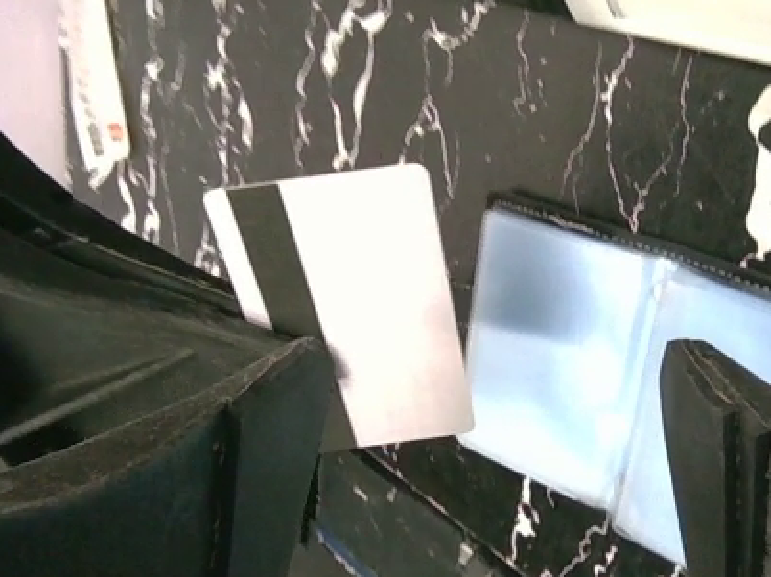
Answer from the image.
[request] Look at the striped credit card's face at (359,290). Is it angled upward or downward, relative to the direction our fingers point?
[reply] Up
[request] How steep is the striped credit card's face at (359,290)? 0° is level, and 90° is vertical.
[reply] 48°
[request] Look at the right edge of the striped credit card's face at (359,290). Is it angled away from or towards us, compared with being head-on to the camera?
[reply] Towards
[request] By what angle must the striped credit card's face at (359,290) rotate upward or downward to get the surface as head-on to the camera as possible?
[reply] Turn it up by 31°
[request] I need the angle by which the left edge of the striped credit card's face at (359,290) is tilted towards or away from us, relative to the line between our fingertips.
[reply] Towards by 3°
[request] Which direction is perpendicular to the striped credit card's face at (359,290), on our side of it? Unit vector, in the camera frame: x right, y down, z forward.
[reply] [-0.10, 0.50, -0.86]
